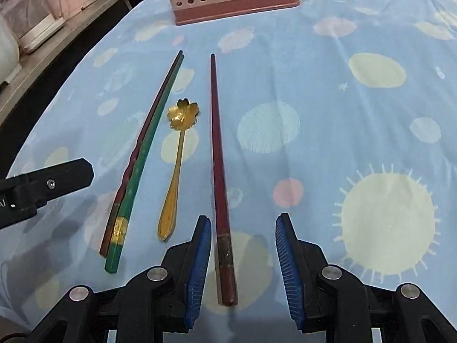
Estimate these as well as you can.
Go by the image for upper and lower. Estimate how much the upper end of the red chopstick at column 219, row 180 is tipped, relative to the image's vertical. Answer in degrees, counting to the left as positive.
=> 4
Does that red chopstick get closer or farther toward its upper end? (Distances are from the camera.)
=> Farther.
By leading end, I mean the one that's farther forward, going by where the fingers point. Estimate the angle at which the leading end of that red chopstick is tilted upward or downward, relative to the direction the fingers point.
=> 36 degrees up.
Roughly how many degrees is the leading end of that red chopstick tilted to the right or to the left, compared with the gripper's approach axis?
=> 8 degrees left.
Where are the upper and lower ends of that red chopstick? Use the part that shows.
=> column 212, row 54 and column 229, row 306
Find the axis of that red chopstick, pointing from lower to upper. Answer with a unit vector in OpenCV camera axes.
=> (-0.07, -0.81, 0.59)
